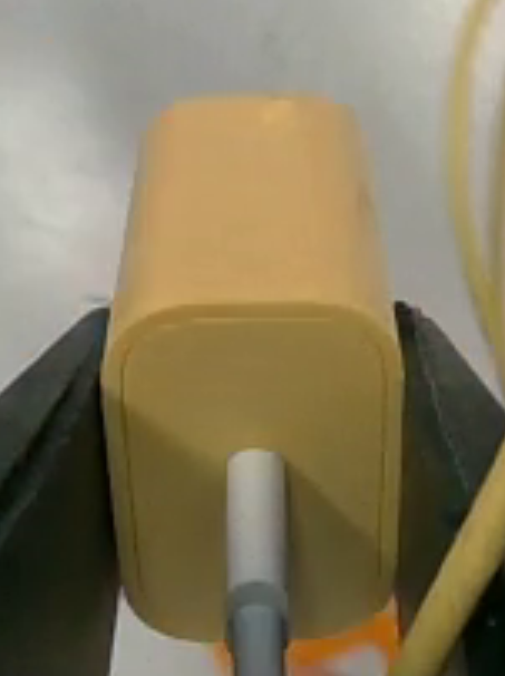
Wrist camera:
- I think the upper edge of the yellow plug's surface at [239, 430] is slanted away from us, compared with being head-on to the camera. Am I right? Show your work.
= Normal (right, down, forward): (-0.01, 0.49, -0.87)
Result: no
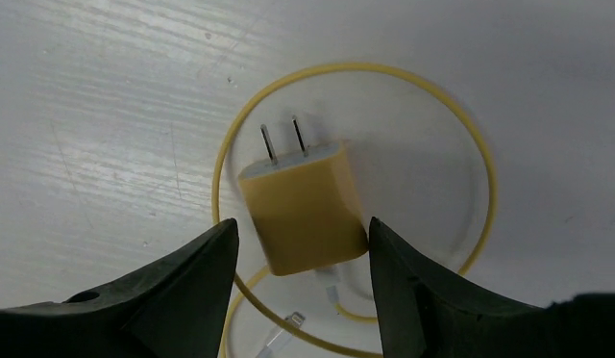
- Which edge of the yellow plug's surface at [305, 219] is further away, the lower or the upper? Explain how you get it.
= Normal (right, down, forward): (-0.05, 0.30, -0.95)
Result: the lower edge
